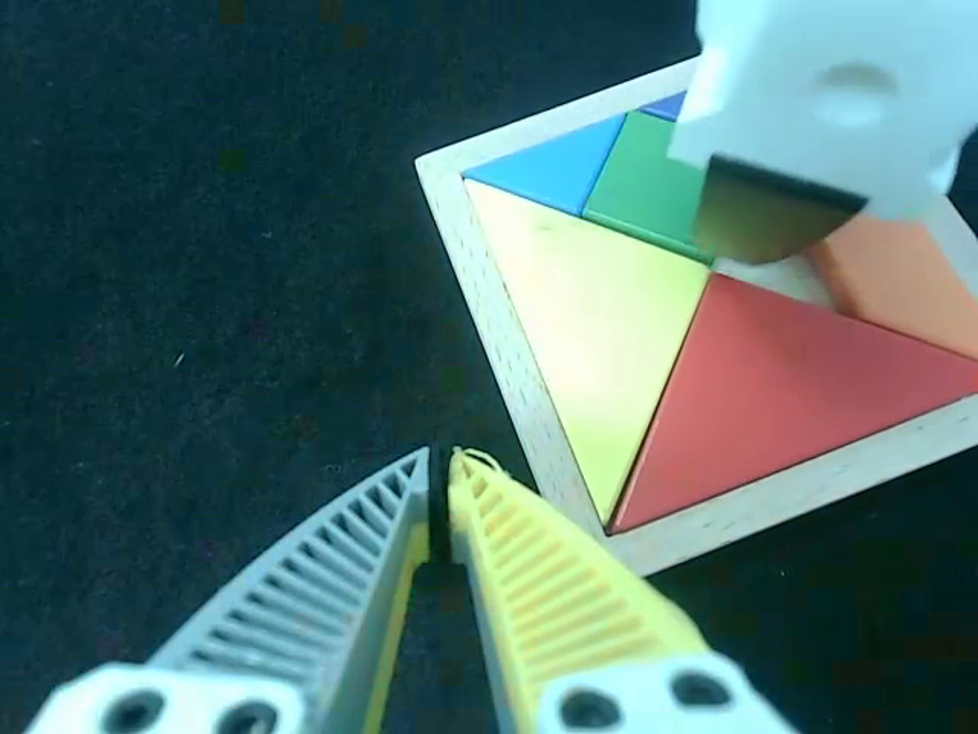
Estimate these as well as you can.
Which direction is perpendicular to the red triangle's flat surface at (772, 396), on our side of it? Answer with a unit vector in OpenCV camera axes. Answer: [-0.06, -0.34, -0.94]
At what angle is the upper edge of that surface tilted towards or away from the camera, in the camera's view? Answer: 18 degrees away from the camera
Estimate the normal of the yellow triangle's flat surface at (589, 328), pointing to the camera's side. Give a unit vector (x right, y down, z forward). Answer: [-0.06, -0.34, -0.94]
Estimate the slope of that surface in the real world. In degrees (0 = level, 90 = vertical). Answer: 0 degrees
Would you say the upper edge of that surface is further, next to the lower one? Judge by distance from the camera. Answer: yes
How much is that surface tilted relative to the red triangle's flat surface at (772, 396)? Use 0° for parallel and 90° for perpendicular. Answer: 0 degrees
